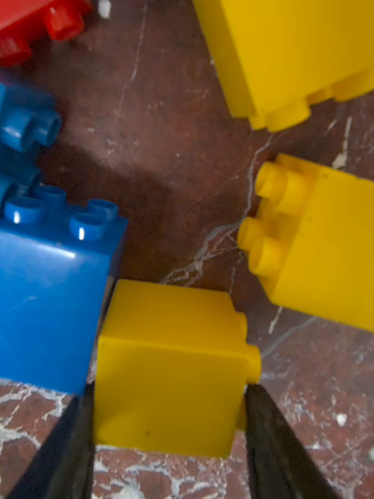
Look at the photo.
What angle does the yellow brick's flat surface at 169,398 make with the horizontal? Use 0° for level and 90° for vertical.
3 deg

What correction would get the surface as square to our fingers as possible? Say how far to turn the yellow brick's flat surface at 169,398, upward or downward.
turn it 15 deg down

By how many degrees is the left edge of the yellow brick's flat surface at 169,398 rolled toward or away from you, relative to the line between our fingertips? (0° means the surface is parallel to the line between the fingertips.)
1 deg away

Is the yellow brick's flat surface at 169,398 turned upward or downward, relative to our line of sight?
down

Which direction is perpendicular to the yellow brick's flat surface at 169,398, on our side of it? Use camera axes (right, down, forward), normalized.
(0.05, 0.31, -0.95)

